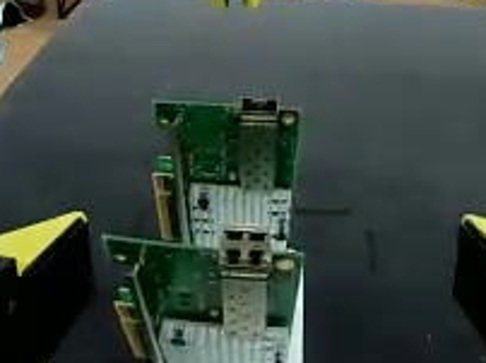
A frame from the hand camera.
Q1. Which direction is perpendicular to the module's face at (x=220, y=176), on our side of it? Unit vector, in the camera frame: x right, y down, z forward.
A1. (-0.10, 0.60, -0.79)

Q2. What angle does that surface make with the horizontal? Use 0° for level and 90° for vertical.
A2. 82 deg

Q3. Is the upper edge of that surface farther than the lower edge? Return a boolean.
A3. False

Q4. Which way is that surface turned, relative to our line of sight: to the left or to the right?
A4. To the left

